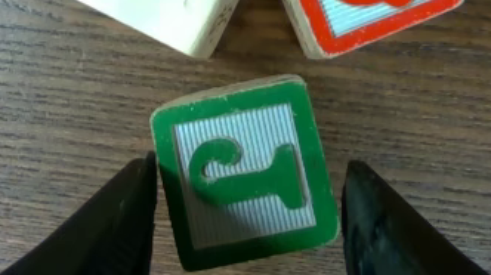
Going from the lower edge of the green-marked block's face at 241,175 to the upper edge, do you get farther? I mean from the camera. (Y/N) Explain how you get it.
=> Normal (right, down, forward): (-0.02, 0.14, -0.99)
Result: N
